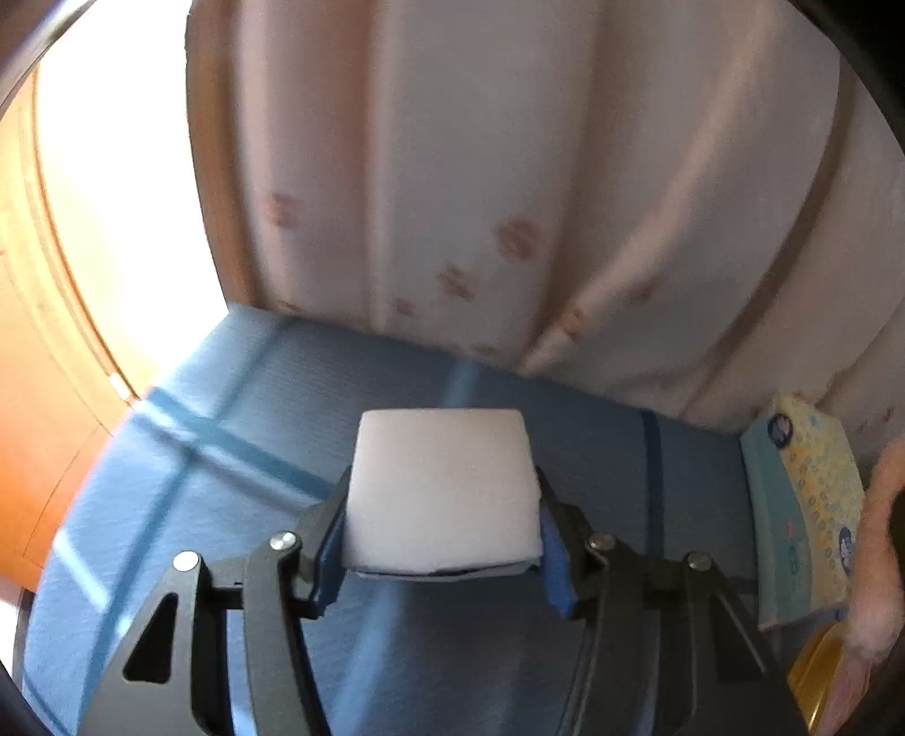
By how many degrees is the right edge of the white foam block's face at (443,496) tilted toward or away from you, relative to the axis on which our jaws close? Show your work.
Normal (right, down, forward): [0.06, -0.69, -0.73]
Line between the fingertips: [1.00, 0.01, 0.04]
Result: 1° away
